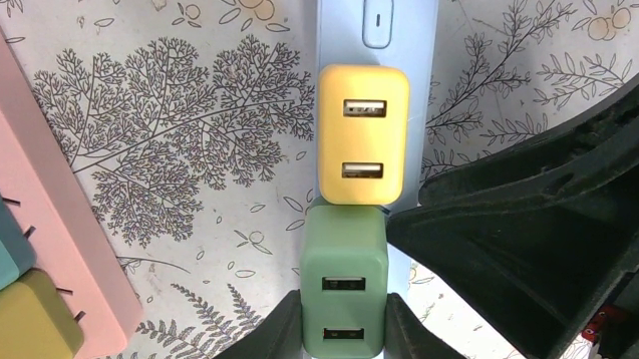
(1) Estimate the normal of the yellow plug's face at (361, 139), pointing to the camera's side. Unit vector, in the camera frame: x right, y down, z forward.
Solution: (-0.02, 0.23, -0.97)
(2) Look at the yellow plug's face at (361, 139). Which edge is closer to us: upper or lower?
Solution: the upper edge
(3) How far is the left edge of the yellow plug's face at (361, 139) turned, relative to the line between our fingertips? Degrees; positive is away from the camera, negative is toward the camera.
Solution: -3
